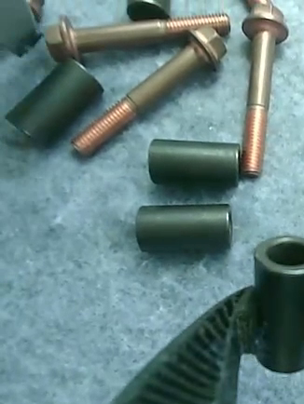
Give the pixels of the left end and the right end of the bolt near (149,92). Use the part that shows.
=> (76,150) and (219,36)
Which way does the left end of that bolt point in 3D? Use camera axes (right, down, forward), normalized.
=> x=-0.74, y=0.67, z=0.08
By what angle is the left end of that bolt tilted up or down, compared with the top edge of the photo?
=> 39 deg down.
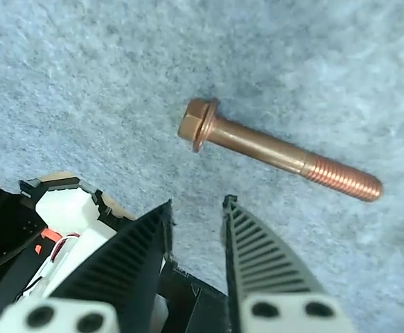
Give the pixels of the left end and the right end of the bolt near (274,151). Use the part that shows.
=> (183,116) and (381,193)
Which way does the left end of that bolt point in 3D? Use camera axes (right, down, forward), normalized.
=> x=-0.93, y=-0.37, z=0.02
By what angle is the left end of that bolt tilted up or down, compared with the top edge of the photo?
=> 21 deg up.
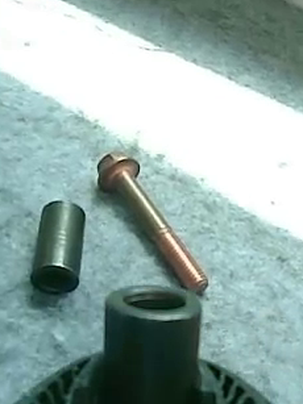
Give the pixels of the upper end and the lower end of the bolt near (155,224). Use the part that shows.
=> (105,155) and (203,291)
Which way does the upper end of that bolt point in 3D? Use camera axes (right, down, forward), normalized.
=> x=-0.51, y=-0.68, z=0.52
